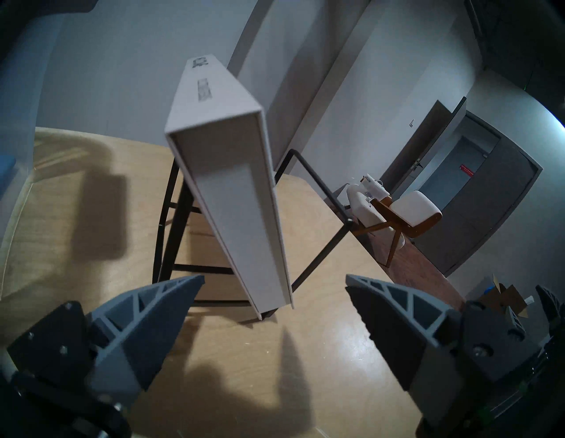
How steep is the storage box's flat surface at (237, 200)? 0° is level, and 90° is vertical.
89°
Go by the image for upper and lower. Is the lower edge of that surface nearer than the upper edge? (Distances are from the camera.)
Nope
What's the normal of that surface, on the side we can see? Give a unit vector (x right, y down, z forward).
(0.31, 0.67, -0.67)
